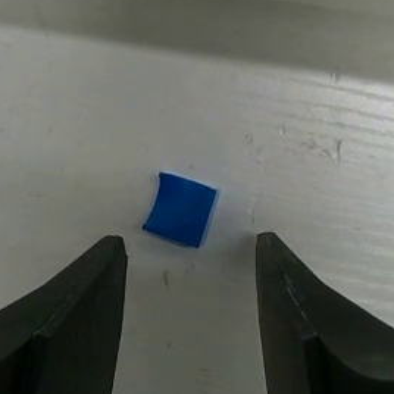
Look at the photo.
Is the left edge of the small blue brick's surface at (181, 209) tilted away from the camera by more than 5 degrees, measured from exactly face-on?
Yes.
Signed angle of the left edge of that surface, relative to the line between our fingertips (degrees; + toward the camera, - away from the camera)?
-23
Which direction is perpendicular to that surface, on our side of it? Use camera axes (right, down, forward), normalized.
[-0.42, -0.19, -0.89]
